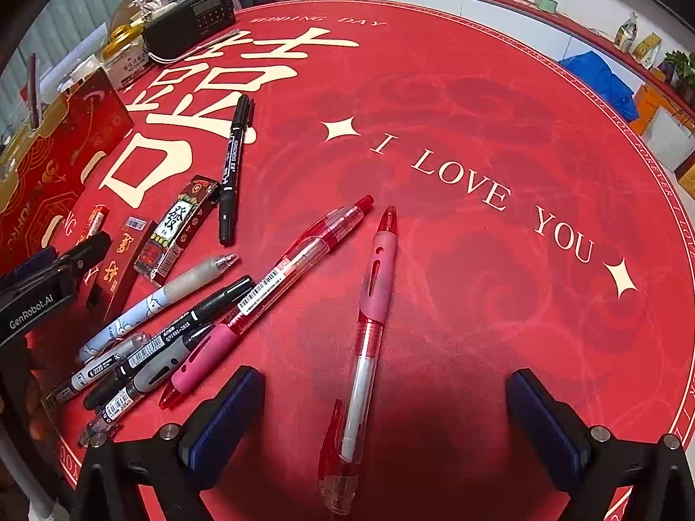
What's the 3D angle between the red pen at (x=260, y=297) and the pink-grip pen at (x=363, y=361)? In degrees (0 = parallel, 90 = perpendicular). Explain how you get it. Ends: lower (x=164, y=410); upper (x=369, y=193)
Axis, upper to lower (right, down, forward): [-0.68, 0.68, -0.27]
Other ends: upper (x=395, y=207); lower (x=332, y=513)
Other axis, lower to upper: [0.23, -0.91, 0.34]
Result: 29 degrees
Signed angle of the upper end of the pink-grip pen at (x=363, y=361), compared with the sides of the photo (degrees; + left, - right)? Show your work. Ends: upper (x=395, y=207); lower (x=332, y=513)
Result: -12
